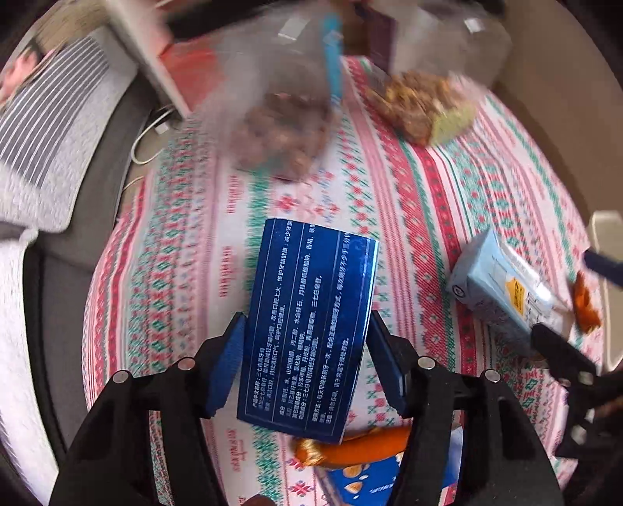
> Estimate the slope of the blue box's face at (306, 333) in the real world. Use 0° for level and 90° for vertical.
7°.
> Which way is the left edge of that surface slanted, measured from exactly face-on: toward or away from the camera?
Away from the camera.
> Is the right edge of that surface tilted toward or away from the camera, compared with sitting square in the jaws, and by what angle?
10° toward the camera.
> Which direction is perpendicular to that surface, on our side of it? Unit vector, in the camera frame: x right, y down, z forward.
x=-0.13, y=-0.17, z=-0.98
